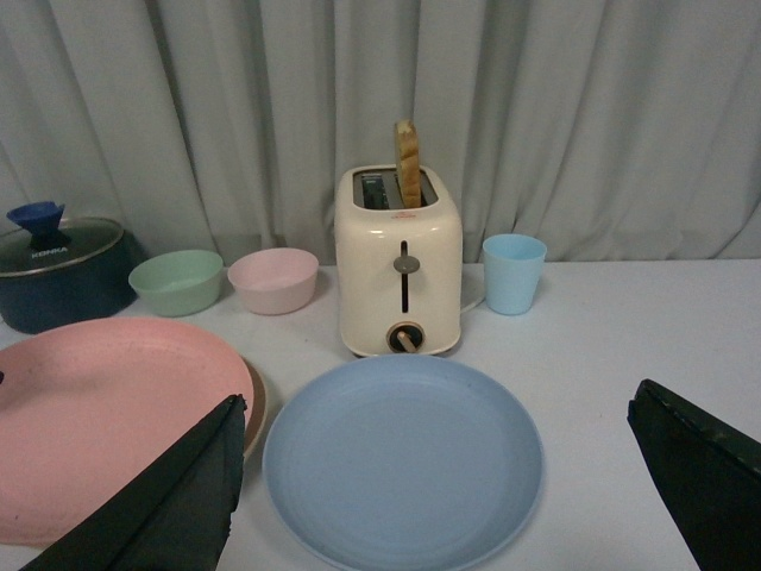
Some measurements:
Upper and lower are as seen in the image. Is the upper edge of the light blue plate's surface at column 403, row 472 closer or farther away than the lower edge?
farther away
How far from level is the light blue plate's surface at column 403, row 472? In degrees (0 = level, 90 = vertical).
1°
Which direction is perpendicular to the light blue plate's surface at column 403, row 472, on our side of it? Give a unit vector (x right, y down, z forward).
(-0.02, -0.87, -0.50)
